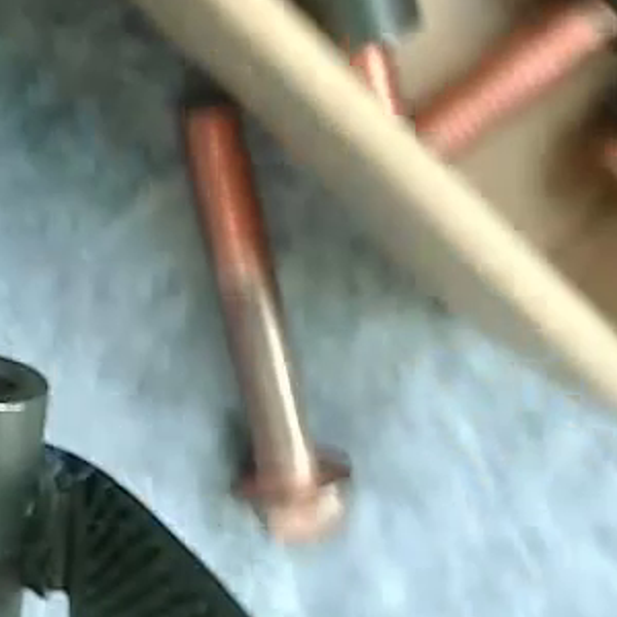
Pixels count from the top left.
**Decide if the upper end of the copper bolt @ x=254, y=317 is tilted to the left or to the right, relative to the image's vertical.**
left

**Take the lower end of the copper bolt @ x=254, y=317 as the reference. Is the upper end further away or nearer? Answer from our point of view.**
nearer

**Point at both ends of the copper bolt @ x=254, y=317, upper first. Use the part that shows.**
x=204, y=103 and x=306, y=541

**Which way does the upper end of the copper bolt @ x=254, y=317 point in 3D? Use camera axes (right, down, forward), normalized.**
[-0.19, -0.93, -0.32]

